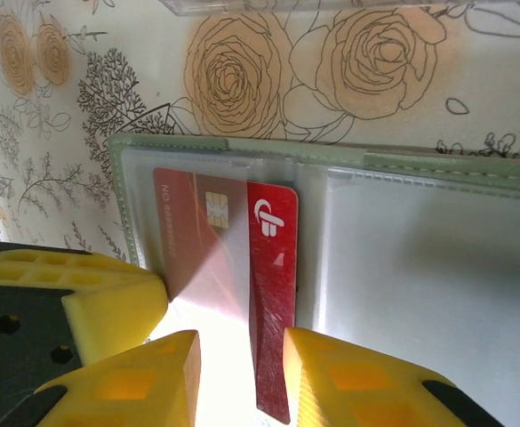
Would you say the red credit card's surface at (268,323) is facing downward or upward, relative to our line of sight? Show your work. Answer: Normal (right, down, forward): (-0.57, 0.32, -0.76)
Result: Down.
